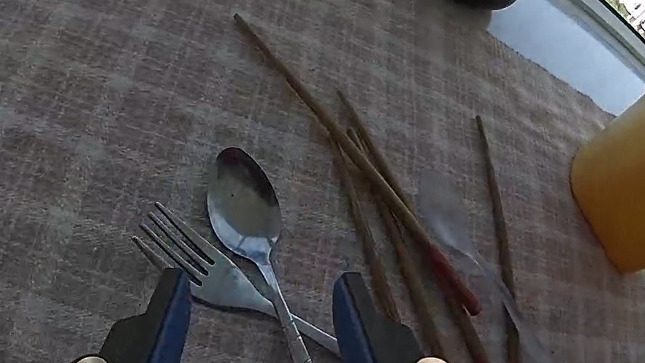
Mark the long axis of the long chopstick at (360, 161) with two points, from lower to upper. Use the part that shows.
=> (478, 313) and (234, 14)
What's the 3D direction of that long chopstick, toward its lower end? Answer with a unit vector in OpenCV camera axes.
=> (0.62, 0.78, -0.10)
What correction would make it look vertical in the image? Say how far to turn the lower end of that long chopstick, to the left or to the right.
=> turn it 39° left
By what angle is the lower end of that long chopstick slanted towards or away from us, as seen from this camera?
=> 6° towards
